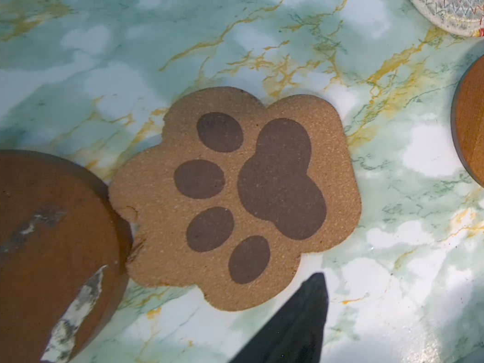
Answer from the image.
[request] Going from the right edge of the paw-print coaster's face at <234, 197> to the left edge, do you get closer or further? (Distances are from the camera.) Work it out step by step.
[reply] Normal (right, down, forward): [-0.29, 0.09, -0.95]
Result: further
